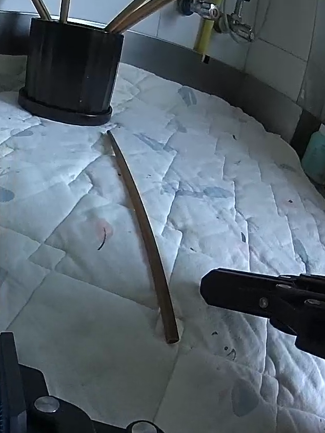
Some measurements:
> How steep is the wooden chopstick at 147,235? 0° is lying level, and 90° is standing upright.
0°
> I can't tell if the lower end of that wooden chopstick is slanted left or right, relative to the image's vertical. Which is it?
right
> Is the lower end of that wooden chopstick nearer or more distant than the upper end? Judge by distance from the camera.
nearer
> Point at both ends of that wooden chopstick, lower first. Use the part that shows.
173,343 and 108,130
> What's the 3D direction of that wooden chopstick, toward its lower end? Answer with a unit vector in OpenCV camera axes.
(0.26, 0.62, -0.74)
